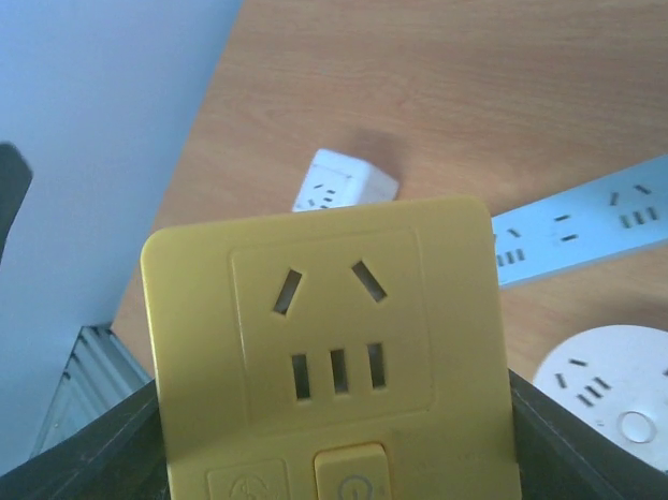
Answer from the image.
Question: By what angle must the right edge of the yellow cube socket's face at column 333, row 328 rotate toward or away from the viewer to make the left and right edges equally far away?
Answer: Turn it 4° toward the viewer

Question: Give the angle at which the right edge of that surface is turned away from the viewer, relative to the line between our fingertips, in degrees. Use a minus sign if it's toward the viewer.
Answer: 6

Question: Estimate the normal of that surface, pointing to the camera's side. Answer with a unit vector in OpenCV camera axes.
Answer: [0.07, -0.01, -1.00]

